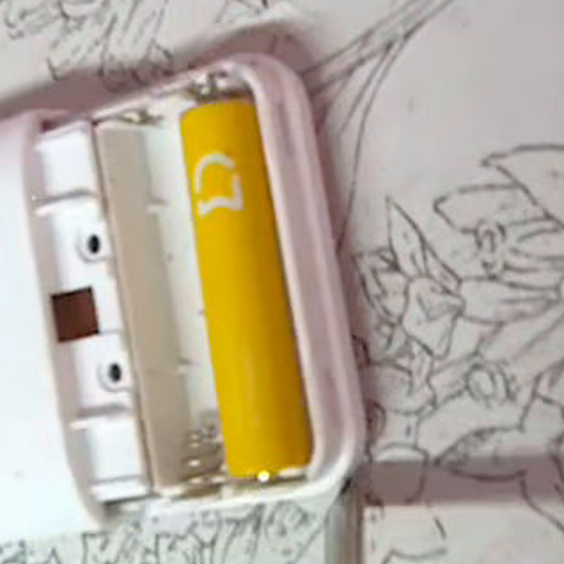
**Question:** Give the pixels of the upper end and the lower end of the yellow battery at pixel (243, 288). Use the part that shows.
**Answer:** (213, 99) and (272, 477)

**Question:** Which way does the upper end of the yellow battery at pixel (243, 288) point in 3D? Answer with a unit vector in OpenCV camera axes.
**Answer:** (-0.17, -0.98, 0.11)

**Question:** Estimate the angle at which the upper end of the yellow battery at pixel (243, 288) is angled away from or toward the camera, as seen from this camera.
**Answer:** 6° away.

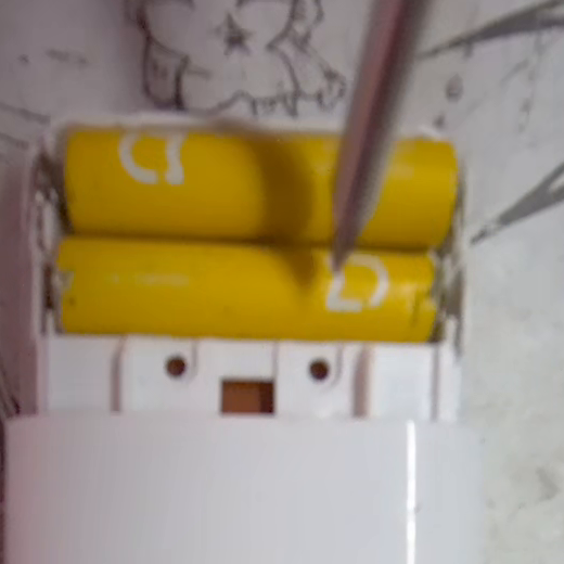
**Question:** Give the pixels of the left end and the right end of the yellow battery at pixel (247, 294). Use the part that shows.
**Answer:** (56, 279) and (437, 308)

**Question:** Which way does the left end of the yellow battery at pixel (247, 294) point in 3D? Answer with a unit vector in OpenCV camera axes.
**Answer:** (-0.99, -0.08, -0.07)

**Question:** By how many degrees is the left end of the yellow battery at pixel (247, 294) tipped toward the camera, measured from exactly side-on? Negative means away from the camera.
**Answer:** 2

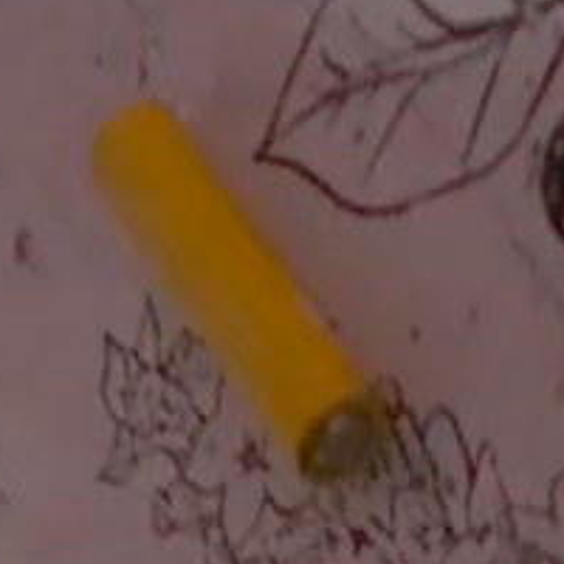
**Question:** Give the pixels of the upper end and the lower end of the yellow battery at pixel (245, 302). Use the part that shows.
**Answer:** (113, 118) and (368, 474)

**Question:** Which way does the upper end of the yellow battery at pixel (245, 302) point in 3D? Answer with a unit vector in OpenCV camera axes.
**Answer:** (-0.48, -0.57, 0.67)

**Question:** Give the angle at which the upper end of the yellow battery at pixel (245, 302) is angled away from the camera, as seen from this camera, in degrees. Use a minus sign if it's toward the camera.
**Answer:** 42

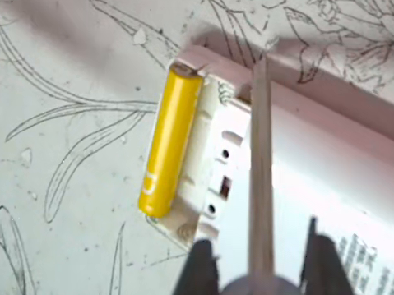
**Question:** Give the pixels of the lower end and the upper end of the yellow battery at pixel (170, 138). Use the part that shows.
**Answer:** (152, 217) and (187, 65)

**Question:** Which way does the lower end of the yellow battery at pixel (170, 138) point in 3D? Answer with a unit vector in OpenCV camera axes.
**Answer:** (-0.22, 0.87, 0.45)

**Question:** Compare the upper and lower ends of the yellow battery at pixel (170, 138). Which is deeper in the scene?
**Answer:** Lower.

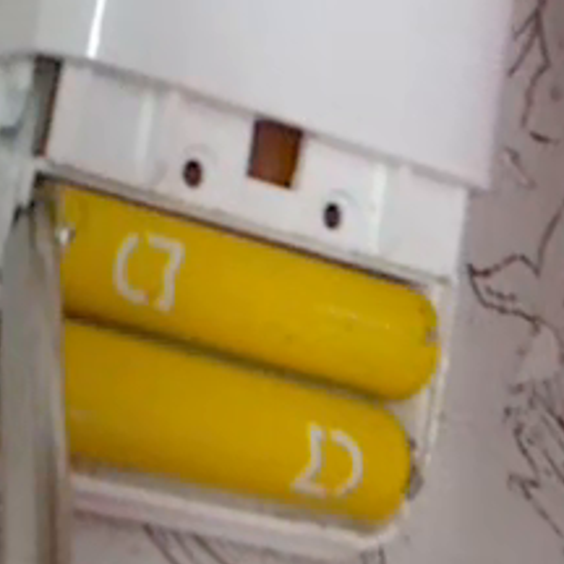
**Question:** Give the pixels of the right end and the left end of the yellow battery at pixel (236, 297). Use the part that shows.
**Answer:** (438, 359) and (42, 239)

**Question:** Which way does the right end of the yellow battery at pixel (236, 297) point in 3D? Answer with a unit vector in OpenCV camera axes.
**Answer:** (0.83, 0.23, 0.51)

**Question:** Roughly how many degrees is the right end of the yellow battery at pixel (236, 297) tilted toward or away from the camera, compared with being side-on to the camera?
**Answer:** 30° away.

